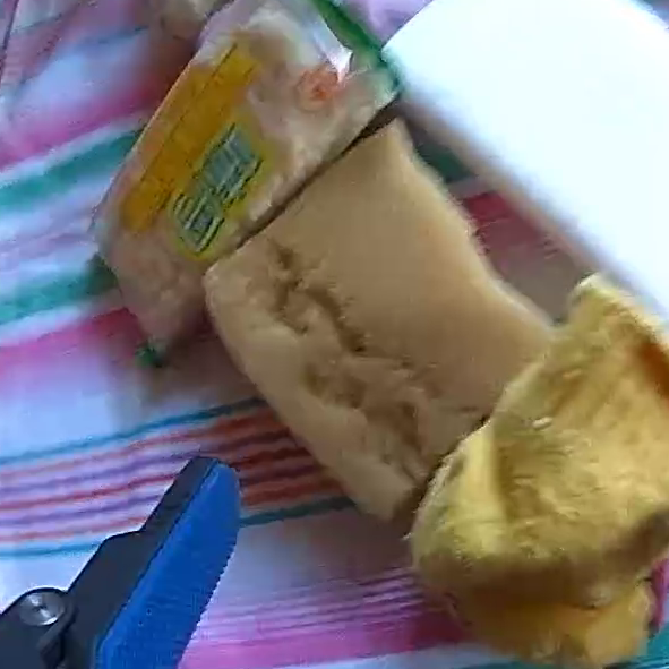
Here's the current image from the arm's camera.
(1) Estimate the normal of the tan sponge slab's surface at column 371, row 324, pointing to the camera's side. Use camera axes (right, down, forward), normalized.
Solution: (-0.35, -0.05, -0.94)
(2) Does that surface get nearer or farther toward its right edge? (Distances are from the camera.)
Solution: Nearer
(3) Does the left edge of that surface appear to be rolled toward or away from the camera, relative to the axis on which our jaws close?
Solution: Away
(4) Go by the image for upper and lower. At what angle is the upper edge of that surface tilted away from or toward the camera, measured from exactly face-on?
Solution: Away by 4 deg
